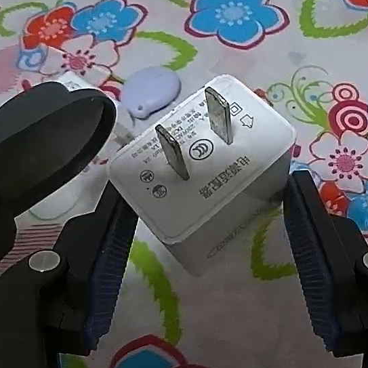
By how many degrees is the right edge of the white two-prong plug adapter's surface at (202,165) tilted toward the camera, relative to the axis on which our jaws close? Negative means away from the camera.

3

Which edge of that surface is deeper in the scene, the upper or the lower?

The upper edge.

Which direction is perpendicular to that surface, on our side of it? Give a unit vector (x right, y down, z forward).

x=-0.10, y=-0.35, z=-0.93

